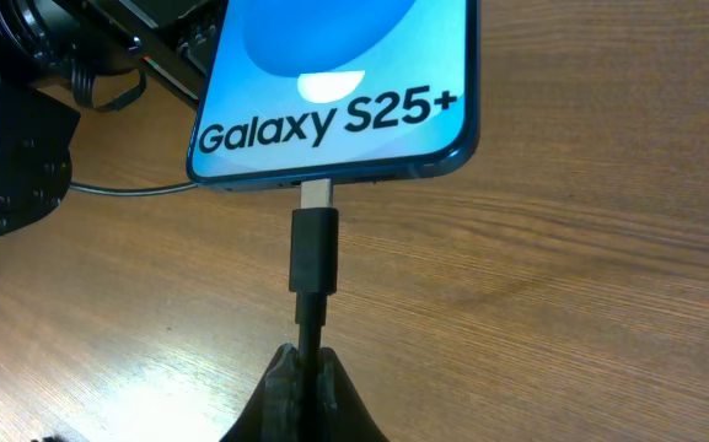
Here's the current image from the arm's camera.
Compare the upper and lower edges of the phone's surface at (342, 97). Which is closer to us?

lower

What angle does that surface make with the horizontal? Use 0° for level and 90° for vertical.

1°

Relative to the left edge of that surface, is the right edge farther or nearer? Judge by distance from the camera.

nearer

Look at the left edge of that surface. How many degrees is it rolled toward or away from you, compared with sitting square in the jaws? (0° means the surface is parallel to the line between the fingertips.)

25° away

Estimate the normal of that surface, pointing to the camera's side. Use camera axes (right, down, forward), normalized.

(-0.34, -0.29, -0.90)

